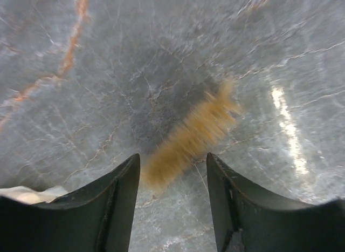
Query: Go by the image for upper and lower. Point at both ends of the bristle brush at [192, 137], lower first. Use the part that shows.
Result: [145, 187] and [239, 87]
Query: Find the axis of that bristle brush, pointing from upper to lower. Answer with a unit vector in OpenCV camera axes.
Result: [-0.63, 0.71, 0.30]
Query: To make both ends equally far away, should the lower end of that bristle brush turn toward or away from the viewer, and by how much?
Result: turn it 18° toward the viewer
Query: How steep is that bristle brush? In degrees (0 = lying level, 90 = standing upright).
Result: 0°
